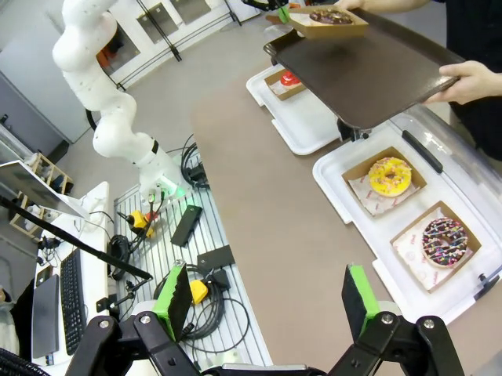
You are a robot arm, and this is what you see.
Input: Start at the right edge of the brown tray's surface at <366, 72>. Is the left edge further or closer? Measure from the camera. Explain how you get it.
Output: Normal (right, down, forward): x=-0.48, y=-0.51, z=-0.72
Result: Further.
